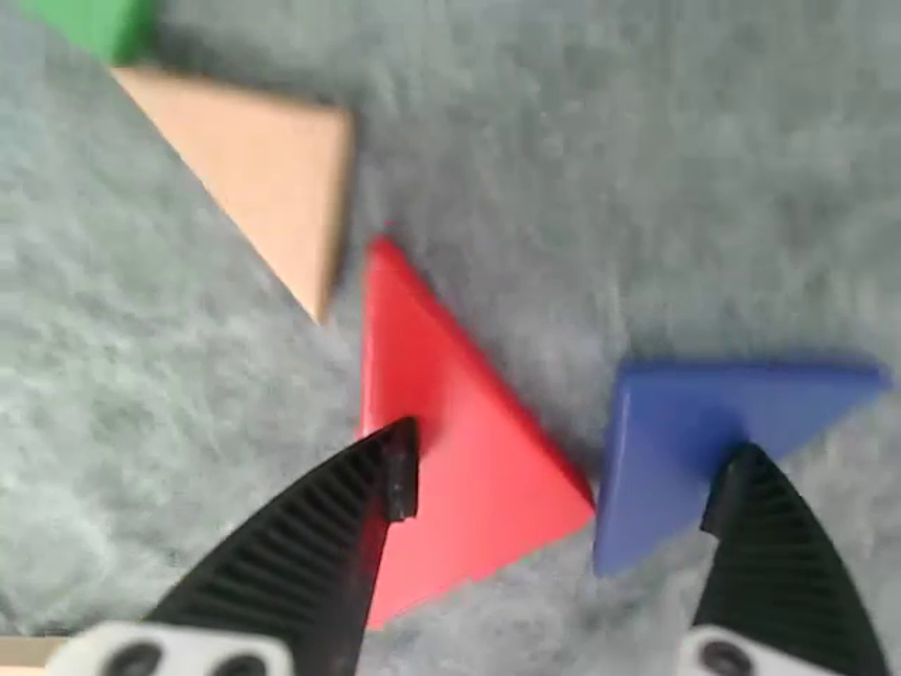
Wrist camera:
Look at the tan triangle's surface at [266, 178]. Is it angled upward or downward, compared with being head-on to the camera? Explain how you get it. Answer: Normal (right, down, forward): x=-0.04, y=0.45, z=-0.89
Result: downward
